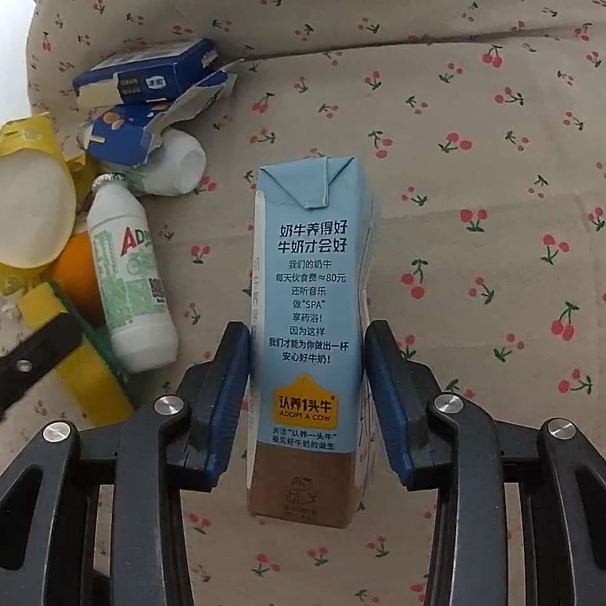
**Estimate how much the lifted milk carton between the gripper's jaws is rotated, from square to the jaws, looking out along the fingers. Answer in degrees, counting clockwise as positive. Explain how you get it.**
Ends: upper (317, 155); lower (294, 526)
Axis, lower to upper (right, down, forward): (0.06, -1.00, 0.01)
Fingers: (0.01, -0.42, 0.91)
Result: 4

